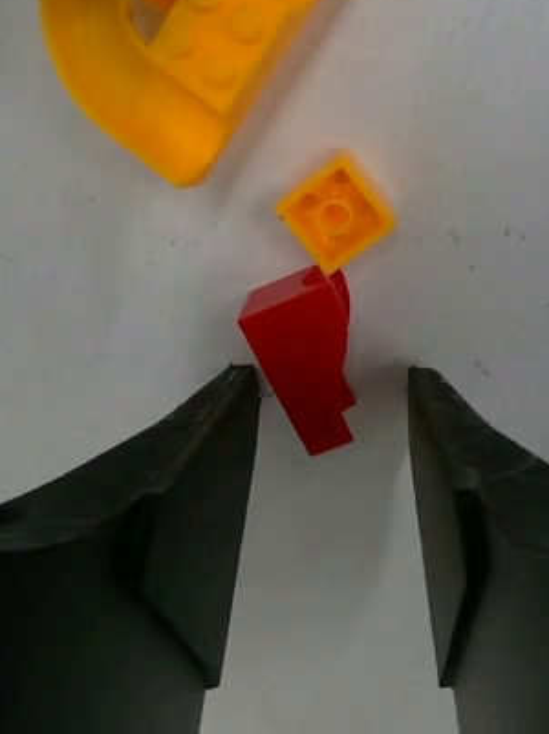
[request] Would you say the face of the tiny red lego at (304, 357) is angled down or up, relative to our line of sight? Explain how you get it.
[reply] Normal (right, down, forward): (-0.05, 0.49, -0.87)
Result: down
